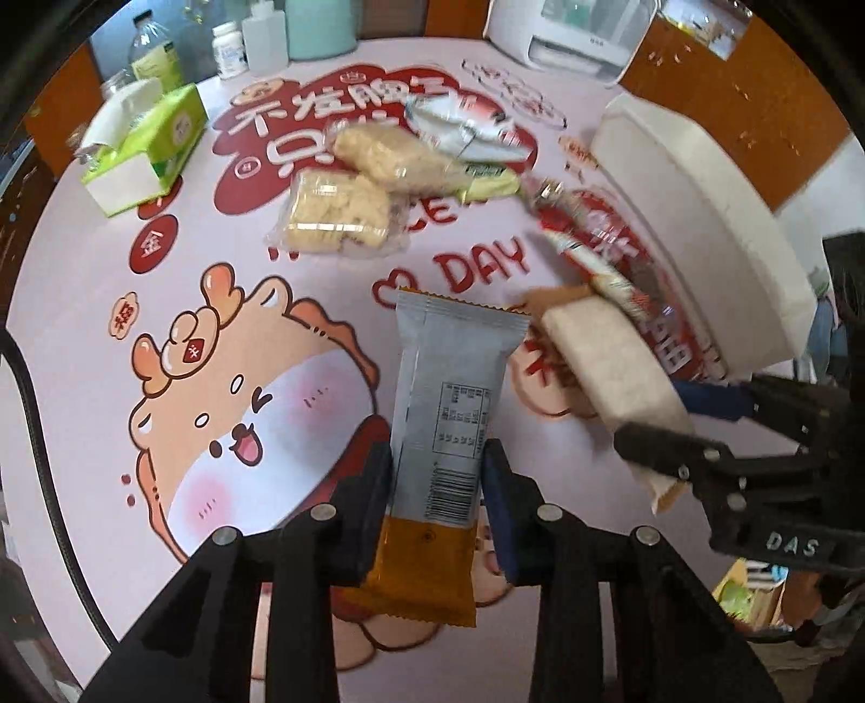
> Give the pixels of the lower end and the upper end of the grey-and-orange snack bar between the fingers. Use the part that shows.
column 414, row 624 and column 462, row 293
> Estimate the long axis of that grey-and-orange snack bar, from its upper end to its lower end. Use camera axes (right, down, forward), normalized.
[-0.14, 0.97, -0.17]
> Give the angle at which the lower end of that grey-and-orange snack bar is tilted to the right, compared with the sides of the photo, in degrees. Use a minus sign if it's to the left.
-8
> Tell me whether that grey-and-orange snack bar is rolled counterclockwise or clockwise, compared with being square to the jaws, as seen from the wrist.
CW
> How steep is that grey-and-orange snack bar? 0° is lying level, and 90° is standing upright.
11 degrees
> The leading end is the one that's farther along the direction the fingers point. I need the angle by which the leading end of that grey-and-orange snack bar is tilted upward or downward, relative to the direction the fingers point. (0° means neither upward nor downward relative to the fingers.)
up by 67 degrees
